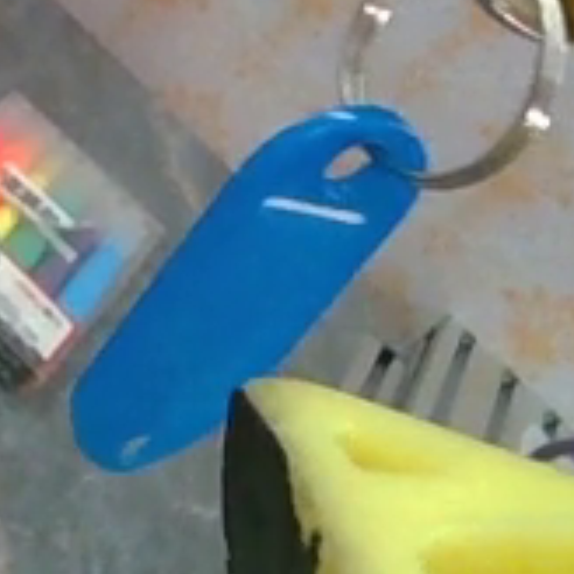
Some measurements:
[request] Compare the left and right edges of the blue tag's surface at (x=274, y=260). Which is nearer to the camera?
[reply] left
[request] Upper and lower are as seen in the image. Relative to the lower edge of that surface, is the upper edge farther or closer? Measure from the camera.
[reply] closer
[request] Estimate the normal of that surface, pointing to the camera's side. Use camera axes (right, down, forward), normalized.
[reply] [0.32, 0.49, -0.81]
